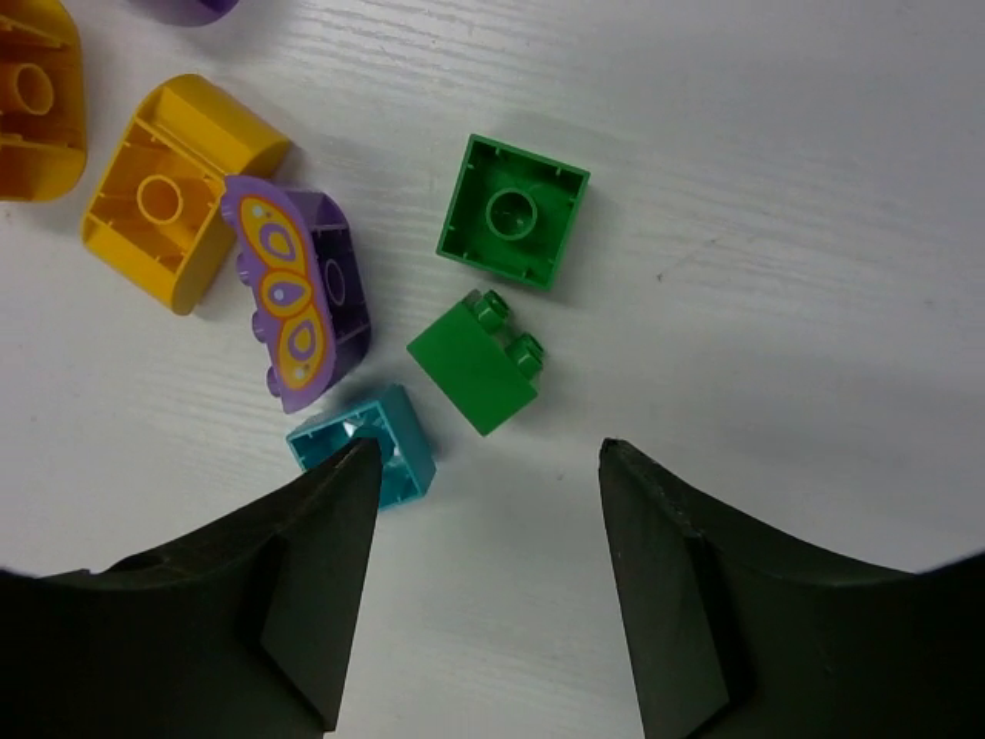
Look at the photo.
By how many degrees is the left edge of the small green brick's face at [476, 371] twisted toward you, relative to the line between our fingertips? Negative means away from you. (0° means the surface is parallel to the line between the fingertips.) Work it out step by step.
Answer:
Normal (right, down, forward): [-0.07, 0.25, -0.97]
Line between the fingertips: [1.00, -0.01, -0.01]
Result: -4
